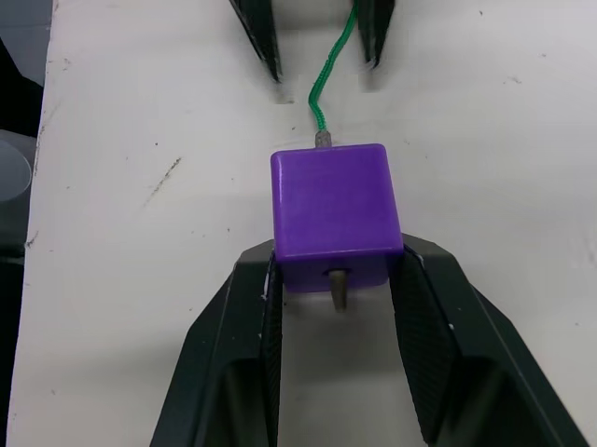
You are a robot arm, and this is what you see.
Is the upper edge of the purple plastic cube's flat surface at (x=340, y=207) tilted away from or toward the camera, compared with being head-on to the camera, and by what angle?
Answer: Away by 27 degrees.
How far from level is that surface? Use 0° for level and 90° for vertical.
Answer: 6 degrees.
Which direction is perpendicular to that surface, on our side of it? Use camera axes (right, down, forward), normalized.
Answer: (-0.05, -0.42, -0.91)
